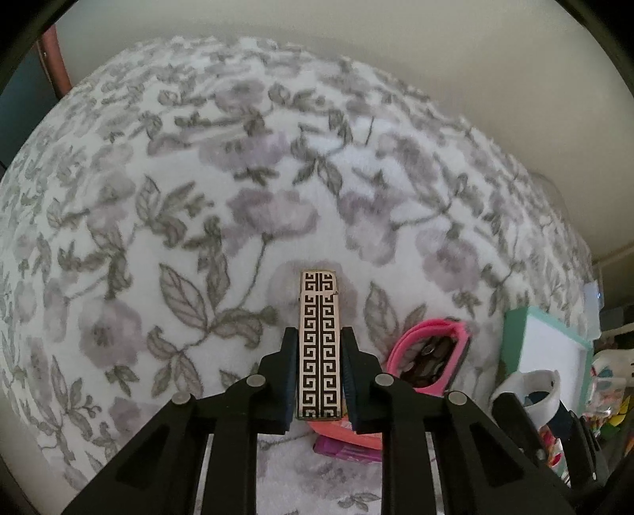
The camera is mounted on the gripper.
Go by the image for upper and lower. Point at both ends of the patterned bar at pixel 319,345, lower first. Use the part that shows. 320,420 and 318,270
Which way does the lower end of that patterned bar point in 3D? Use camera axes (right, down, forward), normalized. (0.00, 0.77, -0.63)
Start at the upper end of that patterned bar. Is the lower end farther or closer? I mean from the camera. Closer
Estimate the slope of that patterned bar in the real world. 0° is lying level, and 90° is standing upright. 20 degrees
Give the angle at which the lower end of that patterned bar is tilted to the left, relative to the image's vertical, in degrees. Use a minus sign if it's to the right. 0
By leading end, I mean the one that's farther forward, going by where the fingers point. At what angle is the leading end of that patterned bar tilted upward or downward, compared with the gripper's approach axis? 39 degrees up
